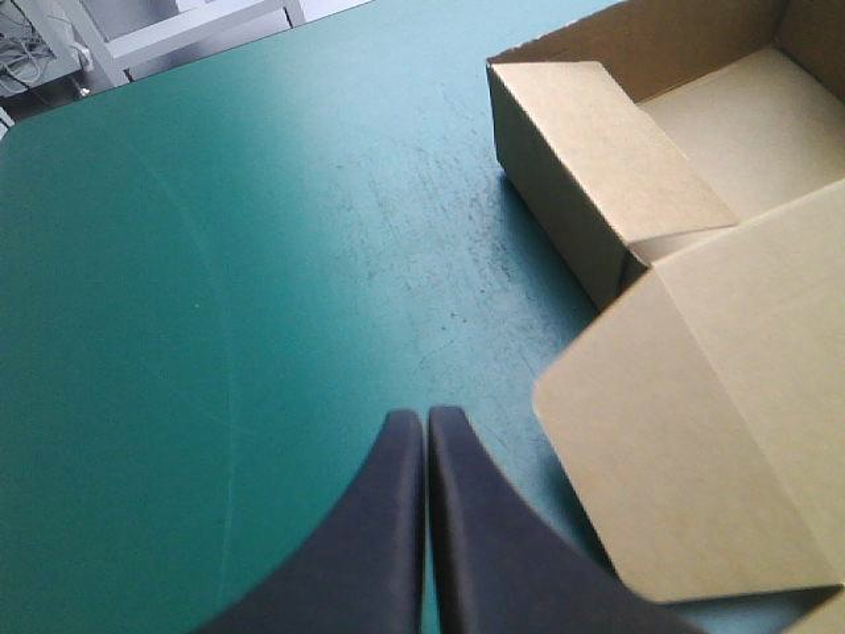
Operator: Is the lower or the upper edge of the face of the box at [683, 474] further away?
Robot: Lower
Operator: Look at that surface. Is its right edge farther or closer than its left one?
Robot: Closer
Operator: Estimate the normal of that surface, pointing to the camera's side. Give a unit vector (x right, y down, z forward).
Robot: (-0.79, 0.18, -0.59)
